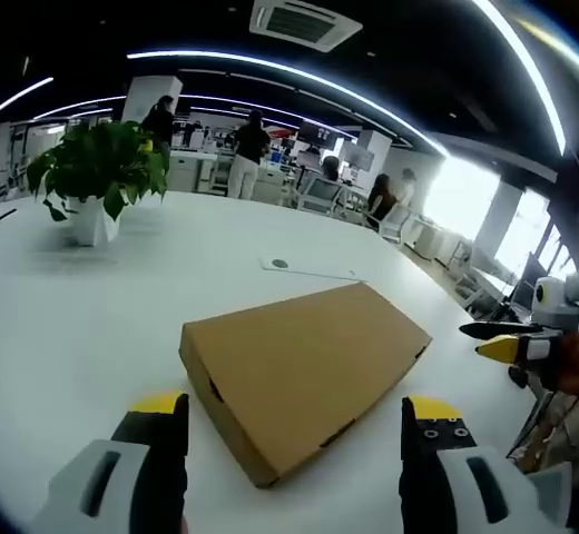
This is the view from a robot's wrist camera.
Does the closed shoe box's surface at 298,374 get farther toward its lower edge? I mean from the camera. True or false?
False.
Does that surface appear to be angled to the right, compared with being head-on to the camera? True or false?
True.
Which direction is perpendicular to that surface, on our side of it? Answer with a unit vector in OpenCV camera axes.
(0.27, -0.85, -0.45)
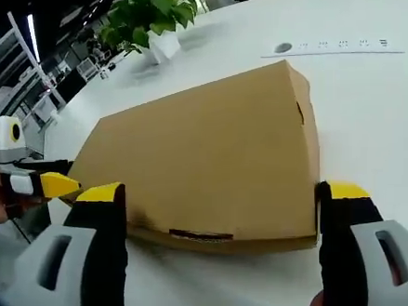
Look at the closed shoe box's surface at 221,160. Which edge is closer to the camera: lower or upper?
Lower.
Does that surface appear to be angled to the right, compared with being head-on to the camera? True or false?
False.
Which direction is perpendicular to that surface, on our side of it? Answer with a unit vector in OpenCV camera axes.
(-0.47, -0.56, -0.68)
